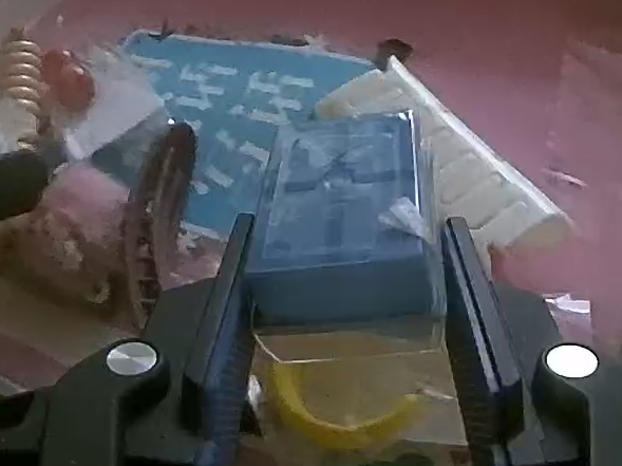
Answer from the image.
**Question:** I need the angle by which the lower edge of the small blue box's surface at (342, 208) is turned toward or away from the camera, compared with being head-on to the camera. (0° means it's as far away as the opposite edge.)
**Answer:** 45 deg toward

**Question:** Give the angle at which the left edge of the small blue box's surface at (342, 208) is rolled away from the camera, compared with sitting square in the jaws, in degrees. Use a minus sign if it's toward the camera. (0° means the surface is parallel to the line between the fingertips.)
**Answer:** 8

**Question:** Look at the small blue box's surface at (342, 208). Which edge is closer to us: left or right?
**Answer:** Right

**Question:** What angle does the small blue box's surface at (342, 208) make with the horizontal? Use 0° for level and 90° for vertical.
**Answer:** 12 deg

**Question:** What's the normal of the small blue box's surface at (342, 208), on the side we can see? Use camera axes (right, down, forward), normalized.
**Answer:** x=-0.18, y=-0.67, z=-0.72

